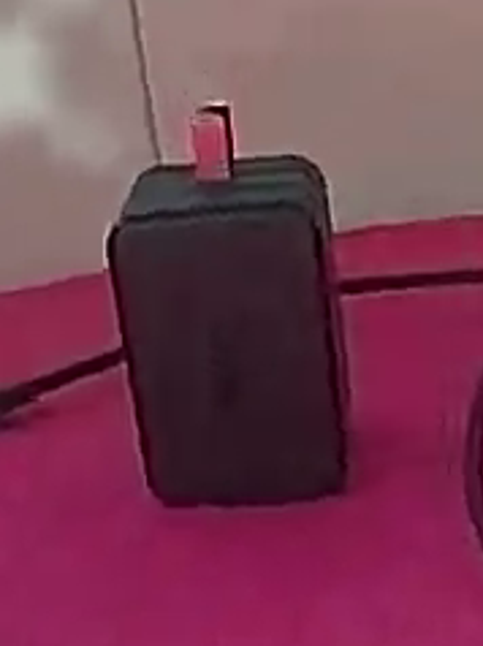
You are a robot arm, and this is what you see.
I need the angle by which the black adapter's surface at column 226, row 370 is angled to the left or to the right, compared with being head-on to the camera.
5° left.
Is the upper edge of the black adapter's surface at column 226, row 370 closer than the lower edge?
Yes.
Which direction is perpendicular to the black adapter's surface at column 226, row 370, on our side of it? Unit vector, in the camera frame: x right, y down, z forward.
(-0.08, 0.34, -0.94)
